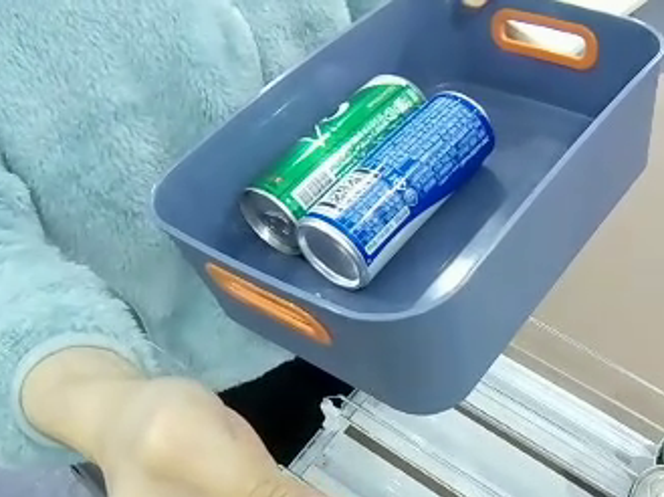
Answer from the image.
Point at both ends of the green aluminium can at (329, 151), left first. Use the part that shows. (250, 226) and (410, 80)
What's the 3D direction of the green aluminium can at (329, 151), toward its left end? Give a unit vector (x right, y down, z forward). x=-0.63, y=0.67, z=-0.40
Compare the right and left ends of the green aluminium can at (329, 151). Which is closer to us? The left end
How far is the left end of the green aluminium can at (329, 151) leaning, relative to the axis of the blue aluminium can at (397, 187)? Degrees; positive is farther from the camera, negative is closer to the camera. 2
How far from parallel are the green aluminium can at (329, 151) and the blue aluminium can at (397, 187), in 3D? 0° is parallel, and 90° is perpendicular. 2 degrees
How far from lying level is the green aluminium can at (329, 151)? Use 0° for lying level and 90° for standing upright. 1 degree
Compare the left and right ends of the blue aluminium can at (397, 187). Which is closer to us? The left end
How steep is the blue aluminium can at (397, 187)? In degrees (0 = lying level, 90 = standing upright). 0 degrees
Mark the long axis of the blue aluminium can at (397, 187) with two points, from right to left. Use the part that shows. (480, 107) and (317, 269)
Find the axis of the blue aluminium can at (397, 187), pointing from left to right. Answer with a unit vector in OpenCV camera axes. x=0.62, y=-0.66, z=0.42
